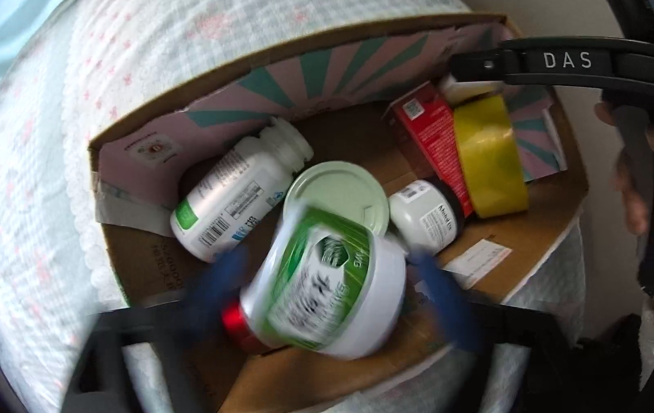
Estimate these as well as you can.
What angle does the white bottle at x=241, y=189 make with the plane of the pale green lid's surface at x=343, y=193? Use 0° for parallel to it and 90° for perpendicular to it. 2°
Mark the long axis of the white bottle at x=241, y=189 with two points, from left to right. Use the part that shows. x=184, y=246 and x=301, y=134
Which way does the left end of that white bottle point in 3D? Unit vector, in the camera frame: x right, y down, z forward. x=-0.70, y=0.70, z=-0.14
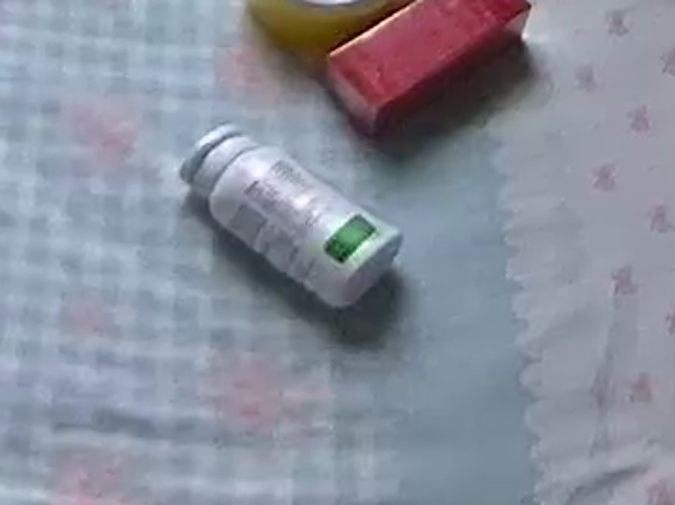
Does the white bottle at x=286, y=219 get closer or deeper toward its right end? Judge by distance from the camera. Closer
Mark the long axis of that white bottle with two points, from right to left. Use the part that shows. x=380, y=289 and x=195, y=146
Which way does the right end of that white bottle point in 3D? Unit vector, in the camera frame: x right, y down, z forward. x=0.74, y=0.62, z=-0.28
